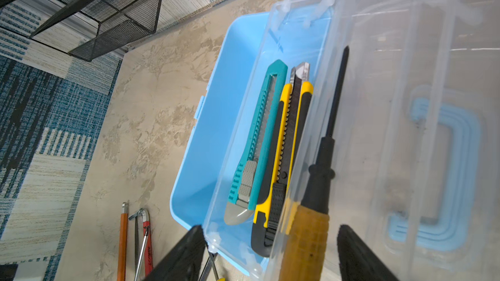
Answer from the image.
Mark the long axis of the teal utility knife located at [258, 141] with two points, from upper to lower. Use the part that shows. [280, 60] and [236, 227]
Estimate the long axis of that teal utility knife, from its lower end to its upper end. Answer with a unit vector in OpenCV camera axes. [0.28, -0.95, 0.14]
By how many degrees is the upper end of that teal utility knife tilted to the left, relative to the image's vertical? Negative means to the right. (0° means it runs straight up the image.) -15
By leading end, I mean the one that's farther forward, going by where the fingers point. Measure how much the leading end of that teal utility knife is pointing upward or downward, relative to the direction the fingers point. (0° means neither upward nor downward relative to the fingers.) upward by 51°
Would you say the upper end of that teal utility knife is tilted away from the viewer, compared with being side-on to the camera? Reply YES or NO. YES
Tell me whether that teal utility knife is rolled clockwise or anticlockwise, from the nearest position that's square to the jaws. clockwise
